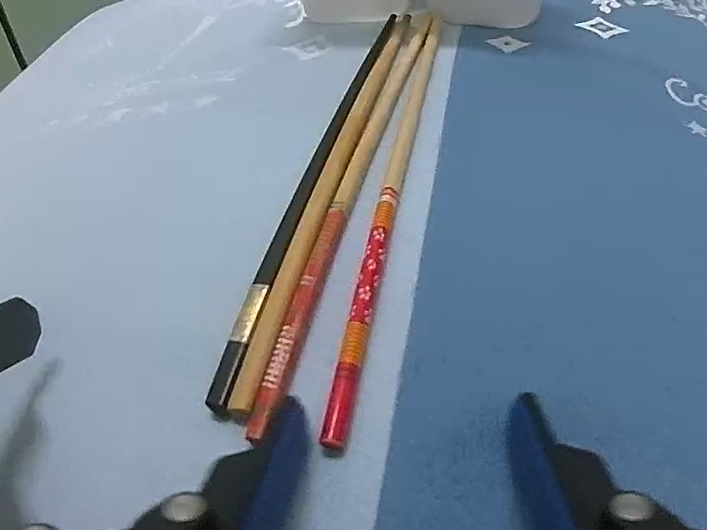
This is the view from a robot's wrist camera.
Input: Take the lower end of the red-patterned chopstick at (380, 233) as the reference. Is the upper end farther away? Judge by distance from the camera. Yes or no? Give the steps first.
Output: Ends: upper (436, 19); lower (329, 450)
Axis, lower to upper (right, down, forward): x=0.21, y=-0.76, z=0.61
Result: Yes
